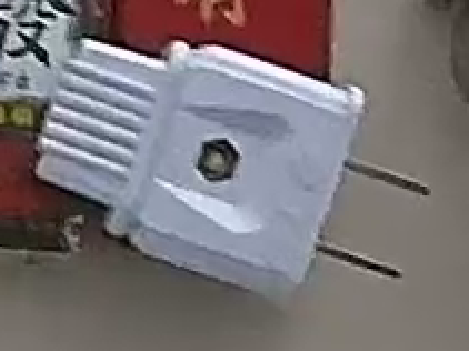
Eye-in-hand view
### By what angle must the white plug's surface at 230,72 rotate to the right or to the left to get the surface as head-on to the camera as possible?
turn it 8° to the left

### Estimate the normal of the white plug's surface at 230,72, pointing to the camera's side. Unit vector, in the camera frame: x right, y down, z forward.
[0.13, -0.04, -0.99]

